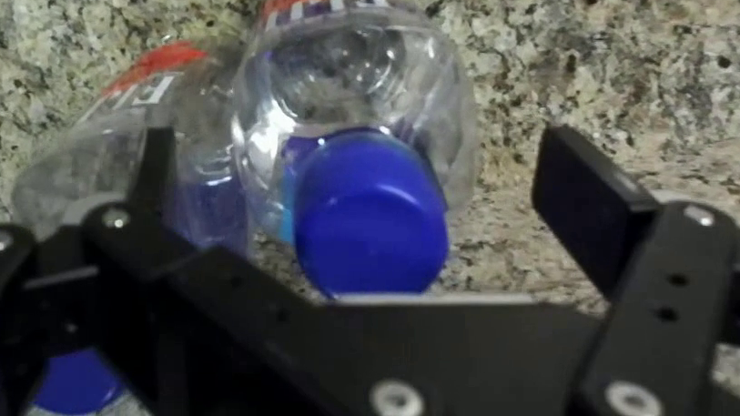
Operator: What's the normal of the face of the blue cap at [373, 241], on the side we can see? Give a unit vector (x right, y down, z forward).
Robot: x=0.03, y=0.46, z=-0.89
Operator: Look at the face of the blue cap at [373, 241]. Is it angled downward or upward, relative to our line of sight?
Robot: Down.
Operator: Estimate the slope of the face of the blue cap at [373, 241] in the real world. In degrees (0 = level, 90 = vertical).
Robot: 3°.
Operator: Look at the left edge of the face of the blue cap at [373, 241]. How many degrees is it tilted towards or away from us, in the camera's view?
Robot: 2° towards.
